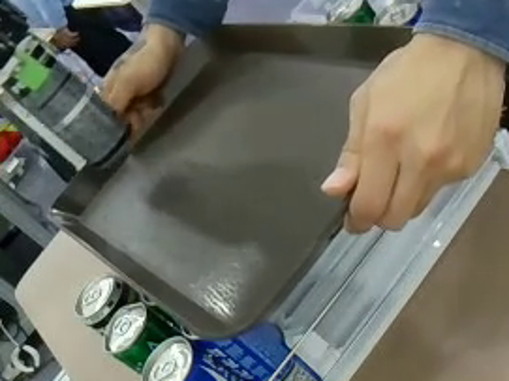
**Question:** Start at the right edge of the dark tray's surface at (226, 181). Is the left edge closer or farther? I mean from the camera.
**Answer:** Farther

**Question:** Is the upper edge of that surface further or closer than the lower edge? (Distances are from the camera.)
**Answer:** Further

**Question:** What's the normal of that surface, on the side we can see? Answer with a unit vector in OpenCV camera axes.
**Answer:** (-0.57, -0.60, -0.56)

